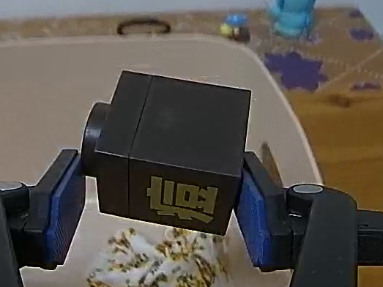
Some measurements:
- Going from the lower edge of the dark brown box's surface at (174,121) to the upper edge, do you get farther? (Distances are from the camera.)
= Yes.
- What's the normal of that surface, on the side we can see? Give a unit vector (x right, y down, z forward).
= x=0.06, y=-0.65, z=-0.76
